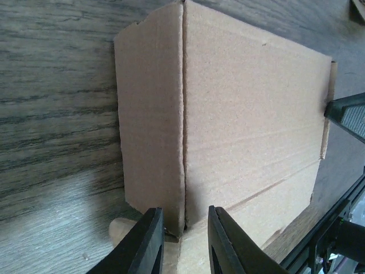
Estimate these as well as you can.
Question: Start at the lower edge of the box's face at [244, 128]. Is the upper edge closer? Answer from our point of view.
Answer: yes

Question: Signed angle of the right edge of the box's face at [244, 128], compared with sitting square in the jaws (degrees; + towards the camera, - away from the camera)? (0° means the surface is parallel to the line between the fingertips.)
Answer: -42

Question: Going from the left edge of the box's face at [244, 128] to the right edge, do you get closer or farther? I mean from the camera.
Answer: farther

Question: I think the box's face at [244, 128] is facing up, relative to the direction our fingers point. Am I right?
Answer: yes

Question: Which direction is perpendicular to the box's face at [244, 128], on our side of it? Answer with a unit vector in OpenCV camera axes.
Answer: [0.66, 0.13, -0.74]

